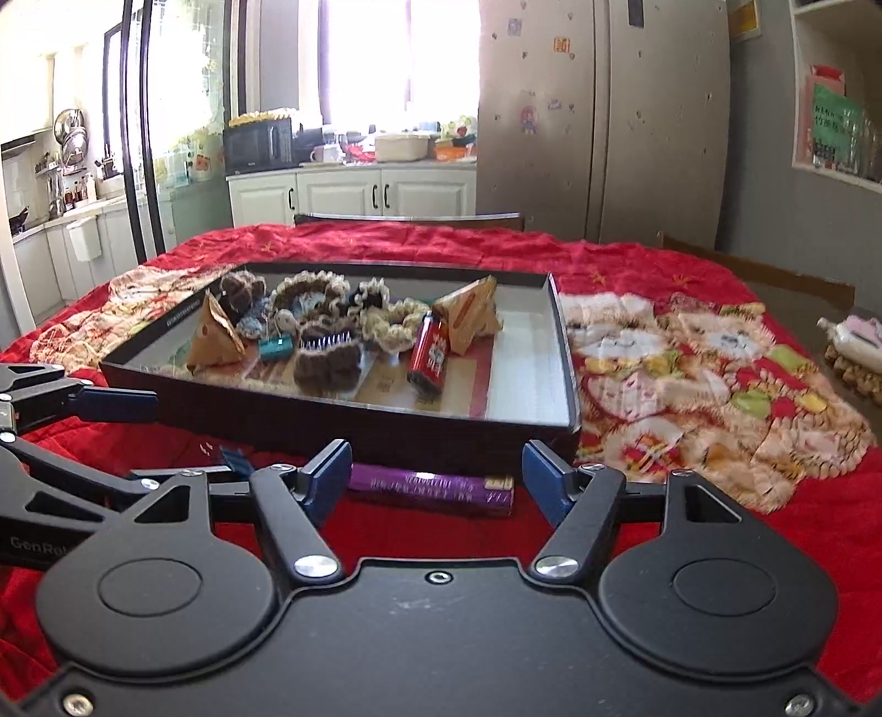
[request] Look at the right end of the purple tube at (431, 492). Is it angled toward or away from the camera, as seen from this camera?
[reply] Toward.
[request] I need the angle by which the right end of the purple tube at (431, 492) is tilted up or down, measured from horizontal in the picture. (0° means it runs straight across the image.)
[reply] 9° down.
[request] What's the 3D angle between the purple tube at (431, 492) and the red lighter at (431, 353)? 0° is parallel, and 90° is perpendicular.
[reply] 84°.
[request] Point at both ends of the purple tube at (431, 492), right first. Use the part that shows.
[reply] (513, 502) and (349, 477)
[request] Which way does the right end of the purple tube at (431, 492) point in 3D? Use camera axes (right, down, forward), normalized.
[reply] [0.98, 0.10, -0.16]
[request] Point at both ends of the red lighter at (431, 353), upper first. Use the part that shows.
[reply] (439, 313) and (423, 393)
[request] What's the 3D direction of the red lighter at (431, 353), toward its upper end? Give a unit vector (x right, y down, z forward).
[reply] [0.08, -0.56, 0.83]
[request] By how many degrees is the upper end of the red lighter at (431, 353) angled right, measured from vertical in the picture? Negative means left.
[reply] 11
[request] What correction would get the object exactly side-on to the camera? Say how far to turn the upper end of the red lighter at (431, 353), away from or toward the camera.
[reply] Turn it 57° toward the camera.
